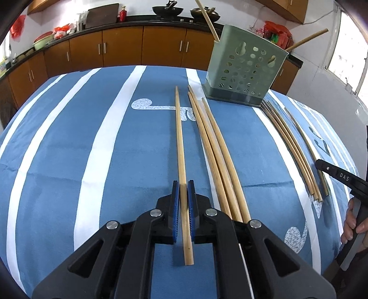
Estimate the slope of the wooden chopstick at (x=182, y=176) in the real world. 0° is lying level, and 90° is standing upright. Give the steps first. Ends: upper (x=176, y=86); lower (x=188, y=265)
Axis, lower to upper (right, down, forward): (-0.07, -0.77, 0.63)
Up: (0.16, -0.62, -0.76)
Result: 1°
